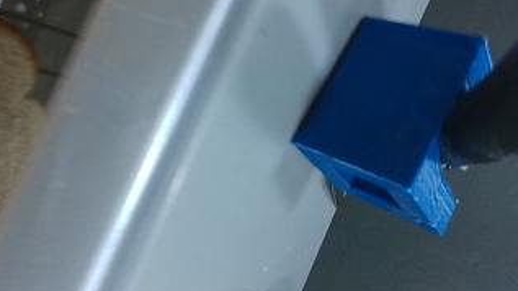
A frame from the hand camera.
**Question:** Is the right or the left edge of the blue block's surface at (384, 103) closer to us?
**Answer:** the right edge

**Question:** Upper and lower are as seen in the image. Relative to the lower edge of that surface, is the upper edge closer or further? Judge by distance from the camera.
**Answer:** further

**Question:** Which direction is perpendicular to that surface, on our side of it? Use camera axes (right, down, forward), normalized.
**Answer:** (-0.42, -0.39, -0.82)

